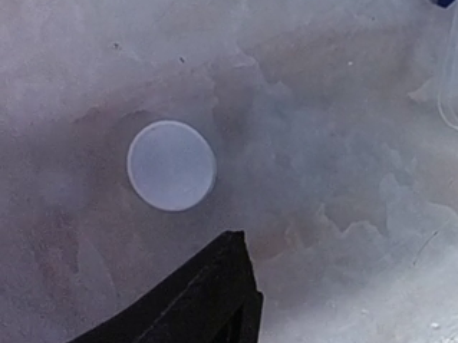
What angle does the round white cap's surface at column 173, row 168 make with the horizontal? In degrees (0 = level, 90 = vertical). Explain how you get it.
Normal (right, down, forward): [-0.01, -0.08, -1.00]
Up: [-0.02, -0.05, -1.00]
Result: 2°
